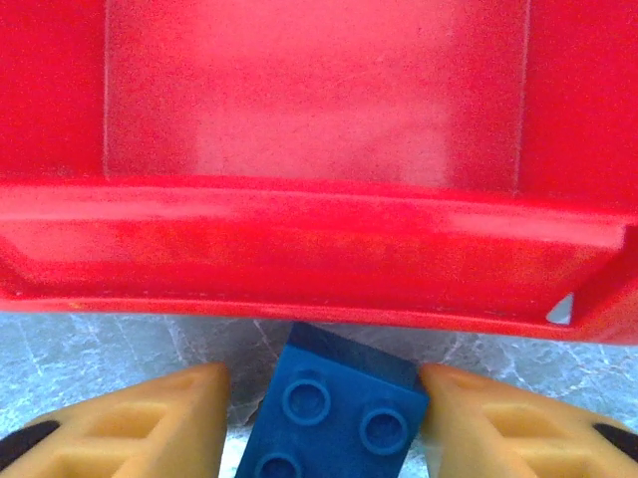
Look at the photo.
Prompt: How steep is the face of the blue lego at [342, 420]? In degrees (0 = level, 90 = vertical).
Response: 7 degrees

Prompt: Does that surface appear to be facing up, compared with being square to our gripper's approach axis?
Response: yes

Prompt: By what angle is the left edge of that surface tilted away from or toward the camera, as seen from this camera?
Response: 0 degrees

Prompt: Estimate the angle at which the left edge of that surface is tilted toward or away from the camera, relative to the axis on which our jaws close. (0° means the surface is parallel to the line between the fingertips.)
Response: 3 degrees away

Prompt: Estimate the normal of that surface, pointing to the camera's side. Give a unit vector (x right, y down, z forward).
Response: x=-0.06, y=-0.02, z=-1.00

